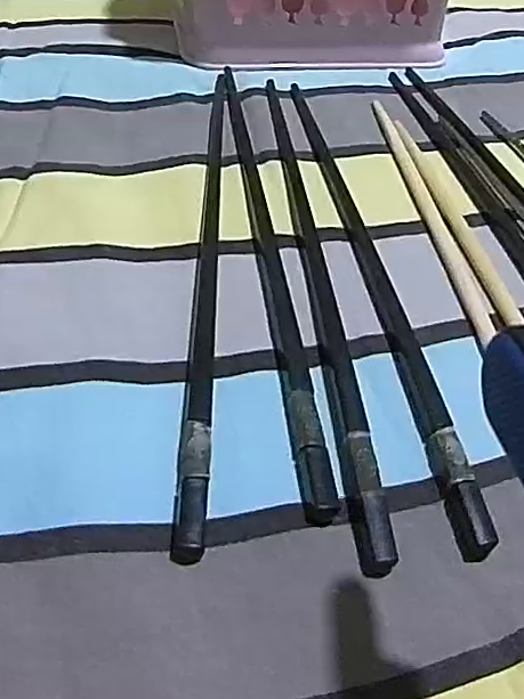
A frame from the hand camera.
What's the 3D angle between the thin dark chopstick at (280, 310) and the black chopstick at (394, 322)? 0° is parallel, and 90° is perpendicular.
2°
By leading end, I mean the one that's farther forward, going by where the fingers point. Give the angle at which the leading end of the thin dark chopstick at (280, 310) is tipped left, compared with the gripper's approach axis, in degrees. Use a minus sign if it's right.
4
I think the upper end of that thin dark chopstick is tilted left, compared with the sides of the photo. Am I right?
yes
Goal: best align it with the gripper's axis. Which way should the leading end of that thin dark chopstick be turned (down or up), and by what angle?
turn it 16° down
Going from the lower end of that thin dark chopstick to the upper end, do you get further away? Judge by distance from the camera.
yes
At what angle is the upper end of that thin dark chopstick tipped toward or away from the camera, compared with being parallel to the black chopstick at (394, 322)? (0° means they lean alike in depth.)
0°
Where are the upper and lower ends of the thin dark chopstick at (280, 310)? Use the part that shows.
(232, 95) and (324, 523)
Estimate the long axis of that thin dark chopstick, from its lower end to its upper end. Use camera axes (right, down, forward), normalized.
[-0.13, -0.75, 0.64]
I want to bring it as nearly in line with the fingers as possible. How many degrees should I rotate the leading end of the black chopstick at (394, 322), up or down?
turn it 16° down
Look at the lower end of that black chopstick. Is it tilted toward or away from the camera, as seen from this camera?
toward the camera
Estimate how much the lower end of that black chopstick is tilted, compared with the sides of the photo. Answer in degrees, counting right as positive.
22
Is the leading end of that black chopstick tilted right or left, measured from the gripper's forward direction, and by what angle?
5° left
